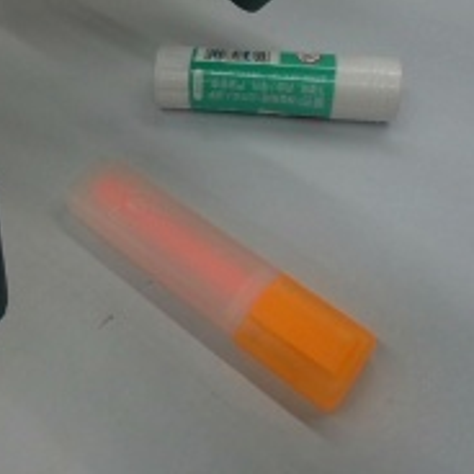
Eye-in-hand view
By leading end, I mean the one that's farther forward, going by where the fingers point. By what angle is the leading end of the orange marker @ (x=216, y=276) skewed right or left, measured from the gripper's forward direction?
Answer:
Left by 52 degrees.
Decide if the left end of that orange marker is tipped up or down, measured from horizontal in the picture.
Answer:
Up.
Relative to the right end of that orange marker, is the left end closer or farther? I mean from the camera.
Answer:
Farther.
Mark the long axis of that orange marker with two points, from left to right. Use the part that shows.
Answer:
(x=85, y=178) and (x=355, y=379)
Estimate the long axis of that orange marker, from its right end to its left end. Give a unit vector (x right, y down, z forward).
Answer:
x=-0.76, y=-0.52, z=0.38
